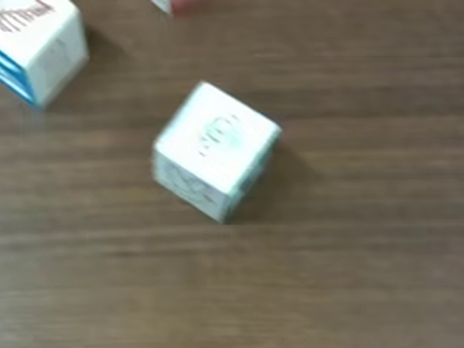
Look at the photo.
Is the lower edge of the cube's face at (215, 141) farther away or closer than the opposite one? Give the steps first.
Normal (right, down, forward): [0.07, -0.39, -0.92]
Result: Closer.
